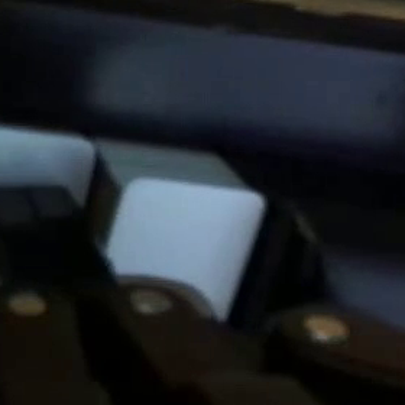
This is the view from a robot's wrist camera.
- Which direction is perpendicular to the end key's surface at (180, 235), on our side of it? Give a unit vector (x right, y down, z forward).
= x=0.32, y=0.43, z=-0.85
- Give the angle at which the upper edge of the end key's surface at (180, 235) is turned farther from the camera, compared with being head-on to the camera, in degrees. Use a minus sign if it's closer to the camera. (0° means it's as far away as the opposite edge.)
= -28
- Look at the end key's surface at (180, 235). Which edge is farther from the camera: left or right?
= The right edge
